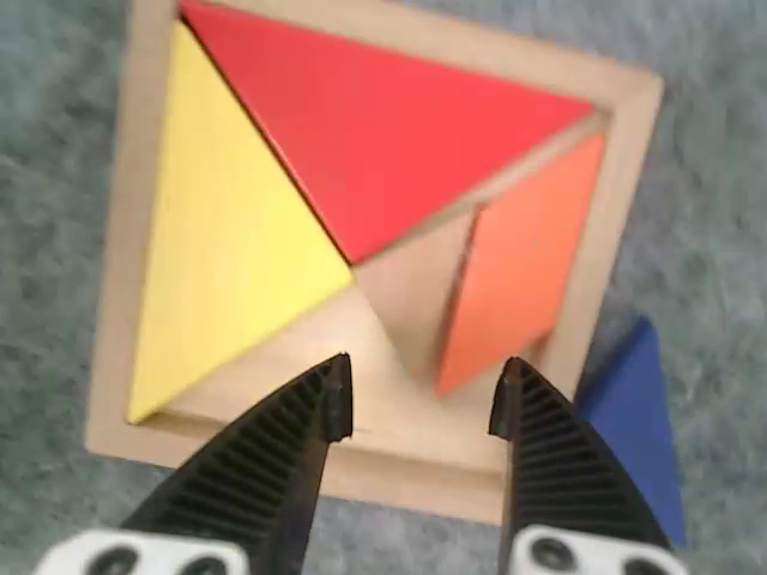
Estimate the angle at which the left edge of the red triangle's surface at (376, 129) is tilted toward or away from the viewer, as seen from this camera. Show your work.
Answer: Normal (right, down, forward): (0.05, 0.19, -0.98)
Result: 2 degrees toward
